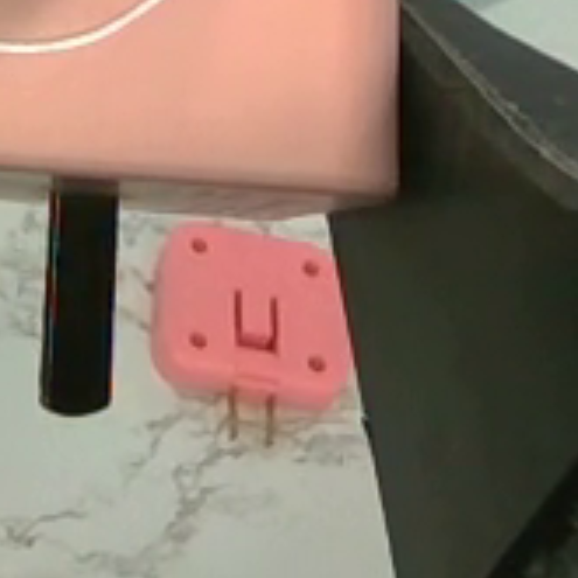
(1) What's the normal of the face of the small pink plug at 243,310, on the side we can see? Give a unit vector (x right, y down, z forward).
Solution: x=0.30, y=-0.50, z=-0.81
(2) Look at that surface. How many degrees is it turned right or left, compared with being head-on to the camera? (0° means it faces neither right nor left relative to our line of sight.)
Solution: 19° right.
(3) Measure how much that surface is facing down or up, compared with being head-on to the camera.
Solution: 30° up.
